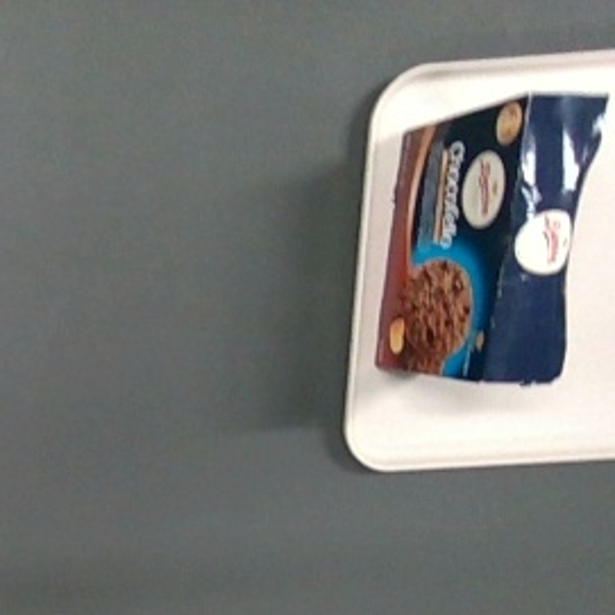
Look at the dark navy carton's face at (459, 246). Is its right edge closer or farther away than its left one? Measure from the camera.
closer
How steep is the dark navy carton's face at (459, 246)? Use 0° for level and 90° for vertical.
89 degrees
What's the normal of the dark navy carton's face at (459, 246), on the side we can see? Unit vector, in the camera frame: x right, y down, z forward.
(-0.91, 0.01, -0.41)
